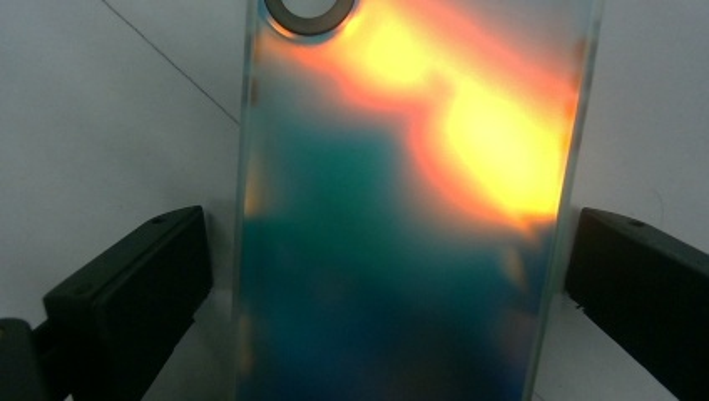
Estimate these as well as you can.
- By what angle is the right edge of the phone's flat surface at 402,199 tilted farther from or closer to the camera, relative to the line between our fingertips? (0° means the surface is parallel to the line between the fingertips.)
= Closer to the camera by 2°
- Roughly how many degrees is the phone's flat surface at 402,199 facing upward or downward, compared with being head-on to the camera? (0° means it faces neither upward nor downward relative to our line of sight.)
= Downward by 9°
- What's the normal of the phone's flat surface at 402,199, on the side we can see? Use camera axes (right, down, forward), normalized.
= [-0.02, 0.15, -0.99]
